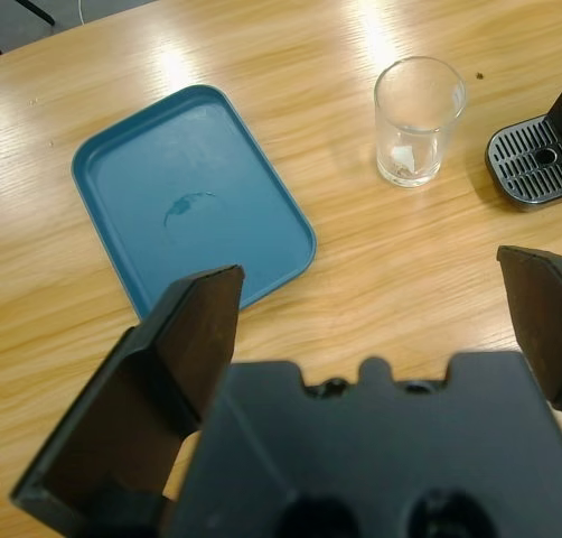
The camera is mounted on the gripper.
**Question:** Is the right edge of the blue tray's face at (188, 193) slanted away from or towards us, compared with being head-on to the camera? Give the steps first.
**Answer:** Normal (right, down, forward): [-0.24, -0.28, -0.93]
Result: Towards us.

